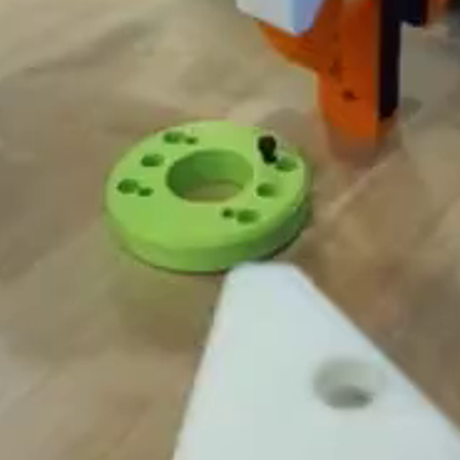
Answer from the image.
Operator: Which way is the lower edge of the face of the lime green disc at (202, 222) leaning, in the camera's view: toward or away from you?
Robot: Toward me.
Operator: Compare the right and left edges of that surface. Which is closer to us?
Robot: The right edge.
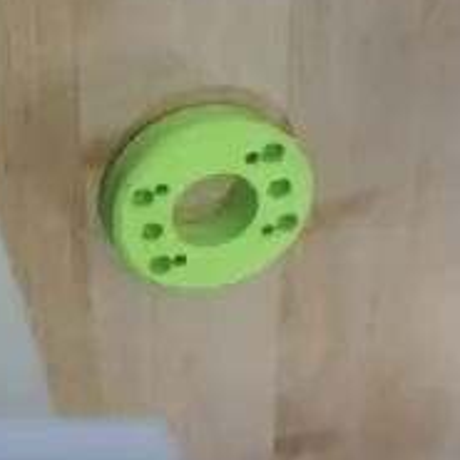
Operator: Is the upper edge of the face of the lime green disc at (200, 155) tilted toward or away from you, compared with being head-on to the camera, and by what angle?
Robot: 30 deg toward me.
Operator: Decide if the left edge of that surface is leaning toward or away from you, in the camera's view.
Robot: Toward me.
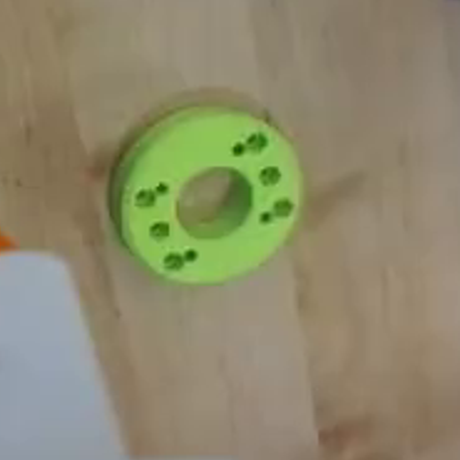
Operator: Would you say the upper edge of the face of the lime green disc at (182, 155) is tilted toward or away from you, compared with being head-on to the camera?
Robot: Toward me.
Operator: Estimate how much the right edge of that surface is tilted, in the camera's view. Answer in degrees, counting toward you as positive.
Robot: -27
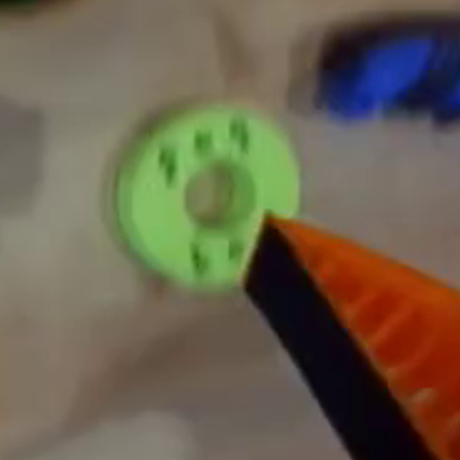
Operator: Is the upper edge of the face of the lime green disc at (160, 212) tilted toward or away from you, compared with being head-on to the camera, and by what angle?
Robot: 9 deg toward me.
